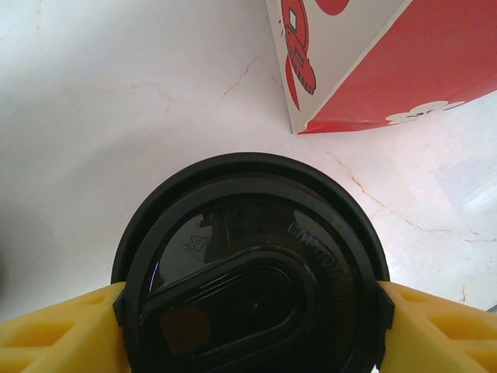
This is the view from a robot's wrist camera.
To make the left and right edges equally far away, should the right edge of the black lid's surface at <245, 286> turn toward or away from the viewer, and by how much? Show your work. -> Normal (right, down, forward): (0.05, -0.08, -1.00)
Result: Turn it 3 degrees toward the viewer
